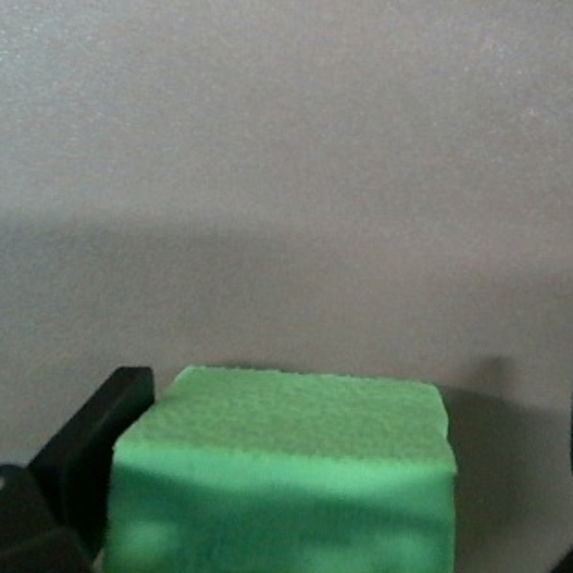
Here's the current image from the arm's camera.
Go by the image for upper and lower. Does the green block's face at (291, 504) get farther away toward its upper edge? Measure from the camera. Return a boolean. False
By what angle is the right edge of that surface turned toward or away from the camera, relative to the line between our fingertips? 4 degrees away.
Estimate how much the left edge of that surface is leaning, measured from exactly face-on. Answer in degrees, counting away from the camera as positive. 6
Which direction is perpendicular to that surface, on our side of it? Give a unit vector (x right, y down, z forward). x=-0.11, y=0.14, z=-0.98
